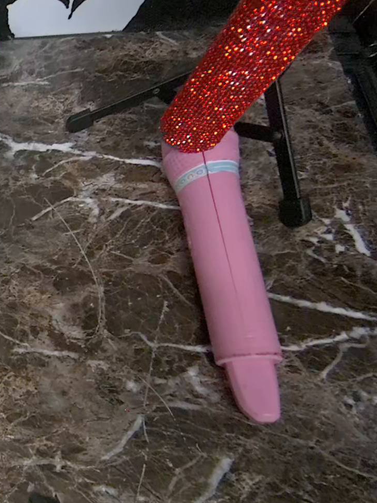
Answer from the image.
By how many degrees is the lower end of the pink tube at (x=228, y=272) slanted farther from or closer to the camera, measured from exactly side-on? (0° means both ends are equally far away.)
20 degrees closer to the camera.
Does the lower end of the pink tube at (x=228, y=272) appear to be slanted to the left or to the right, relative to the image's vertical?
To the right.
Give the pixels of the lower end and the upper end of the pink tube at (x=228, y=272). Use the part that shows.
(x=262, y=422) and (x=196, y=129)
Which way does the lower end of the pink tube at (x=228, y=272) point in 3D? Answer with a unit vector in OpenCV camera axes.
[0.18, 0.91, -0.36]
